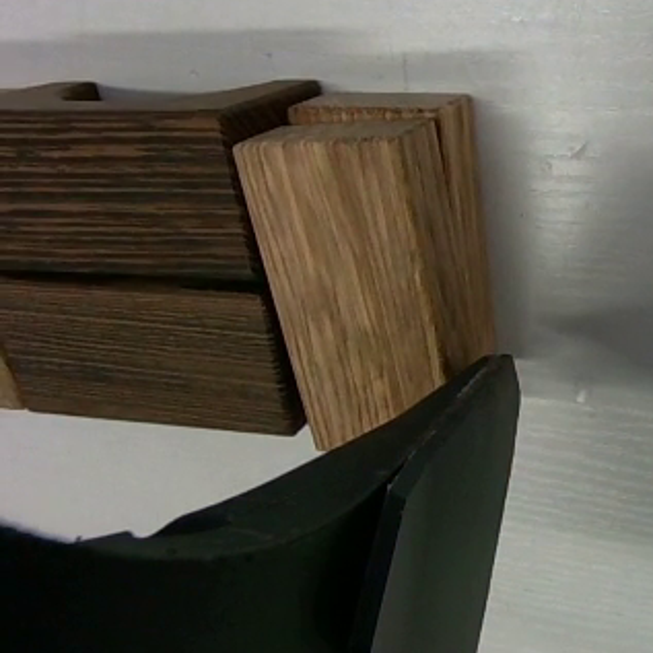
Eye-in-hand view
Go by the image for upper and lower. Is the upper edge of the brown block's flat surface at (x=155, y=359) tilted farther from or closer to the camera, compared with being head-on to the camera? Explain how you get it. Normal (right, down, forward): [-0.49, 0.44, -0.76]
Result: closer
